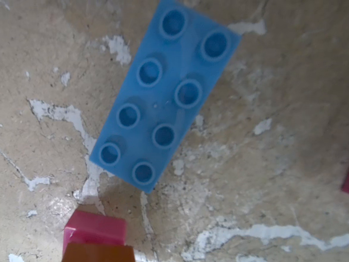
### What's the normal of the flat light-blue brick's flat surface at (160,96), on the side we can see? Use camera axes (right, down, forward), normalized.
(0.17, 0.06, -0.98)

